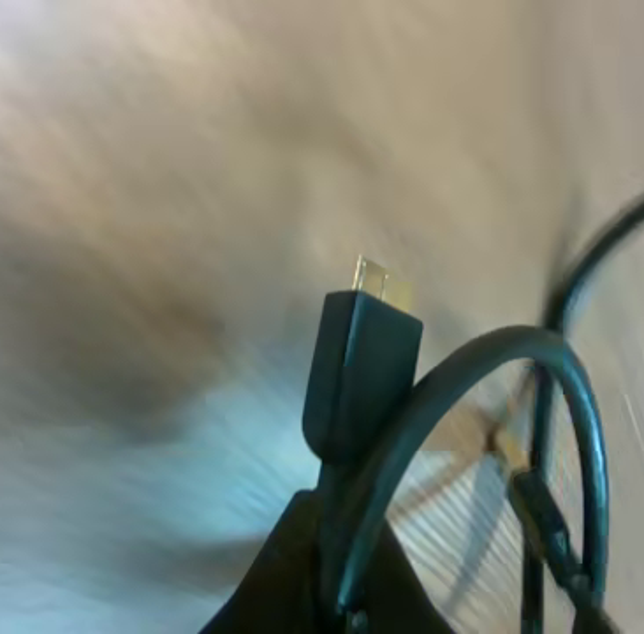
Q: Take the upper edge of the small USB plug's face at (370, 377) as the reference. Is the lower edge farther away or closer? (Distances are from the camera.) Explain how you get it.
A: Normal (right, down, forward): (0.61, 0.07, -0.79)
Result: farther away
